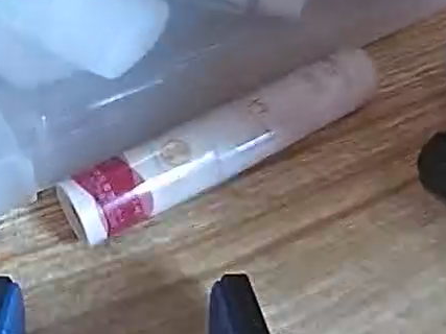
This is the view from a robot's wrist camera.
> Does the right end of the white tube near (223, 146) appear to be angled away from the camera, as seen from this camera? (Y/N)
Y
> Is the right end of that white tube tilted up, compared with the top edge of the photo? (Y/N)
Y
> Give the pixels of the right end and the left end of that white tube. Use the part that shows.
(375, 64) and (69, 225)
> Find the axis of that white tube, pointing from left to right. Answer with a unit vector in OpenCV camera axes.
(0.79, -0.43, 0.43)
